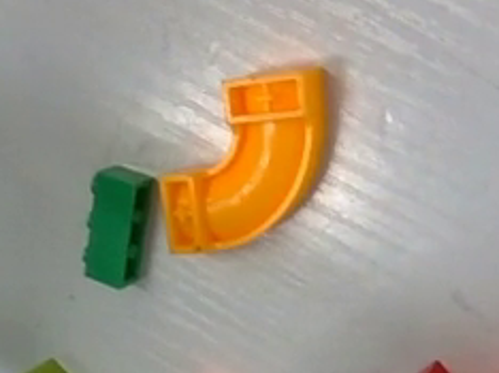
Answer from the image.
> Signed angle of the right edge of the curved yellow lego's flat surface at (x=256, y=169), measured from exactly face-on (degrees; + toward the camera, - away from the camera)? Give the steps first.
Normal (right, down, forward): x=-0.41, y=0.15, z=-0.90
Result: 24
